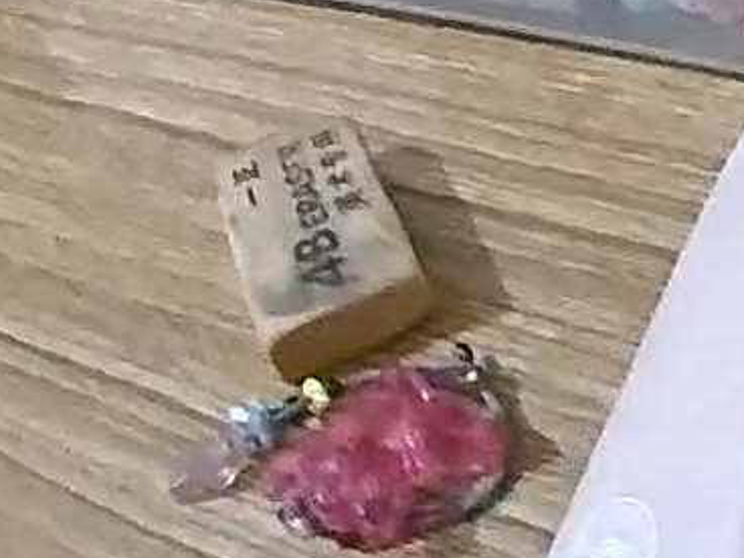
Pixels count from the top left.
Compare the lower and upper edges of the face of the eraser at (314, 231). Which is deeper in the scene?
Upper
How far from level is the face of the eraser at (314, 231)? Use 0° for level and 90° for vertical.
1°
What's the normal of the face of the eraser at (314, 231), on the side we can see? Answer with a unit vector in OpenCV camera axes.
[-0.29, -0.65, -0.70]
